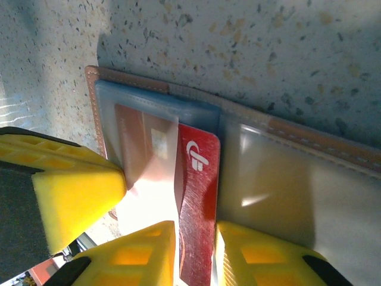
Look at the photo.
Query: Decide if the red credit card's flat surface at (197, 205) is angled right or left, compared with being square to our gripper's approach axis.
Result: Left.
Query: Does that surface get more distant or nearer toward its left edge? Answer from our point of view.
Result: More distant.
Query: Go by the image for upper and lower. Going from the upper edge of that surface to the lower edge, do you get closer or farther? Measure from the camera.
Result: Farther.
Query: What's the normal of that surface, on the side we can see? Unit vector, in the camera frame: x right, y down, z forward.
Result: x=-0.62, y=0.33, z=-0.71
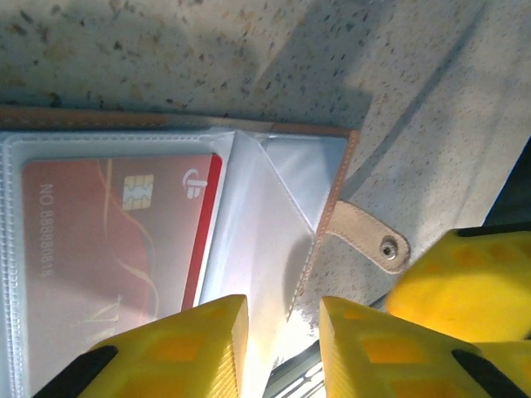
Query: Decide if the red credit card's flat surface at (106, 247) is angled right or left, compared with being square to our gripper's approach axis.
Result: Right.
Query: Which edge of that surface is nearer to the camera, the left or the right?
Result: The left edge.
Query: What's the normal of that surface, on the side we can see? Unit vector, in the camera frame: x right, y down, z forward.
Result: x=0.62, y=0.45, z=-0.64
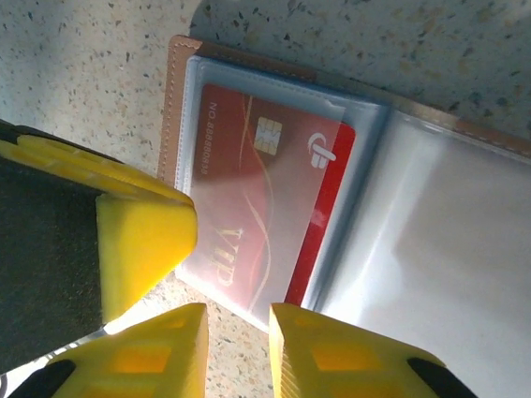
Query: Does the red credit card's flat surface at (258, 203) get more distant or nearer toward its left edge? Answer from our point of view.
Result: More distant.
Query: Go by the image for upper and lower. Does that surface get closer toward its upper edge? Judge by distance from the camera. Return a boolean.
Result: True
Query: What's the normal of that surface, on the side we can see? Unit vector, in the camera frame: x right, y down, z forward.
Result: x=-0.47, y=0.33, z=-0.82
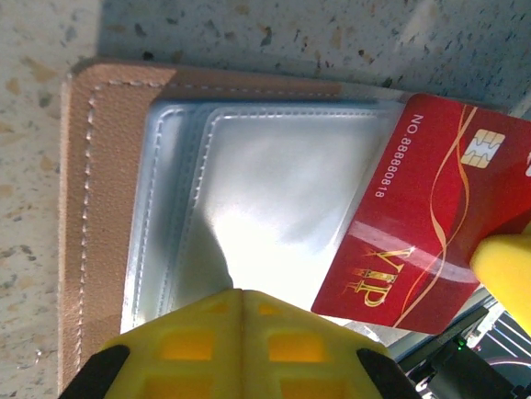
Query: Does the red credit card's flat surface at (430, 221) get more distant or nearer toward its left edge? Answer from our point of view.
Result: Nearer.
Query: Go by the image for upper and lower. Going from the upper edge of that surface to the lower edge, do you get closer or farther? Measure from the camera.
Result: Farther.
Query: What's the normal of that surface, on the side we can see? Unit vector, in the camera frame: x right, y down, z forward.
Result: x=0.14, y=0.45, z=-0.88
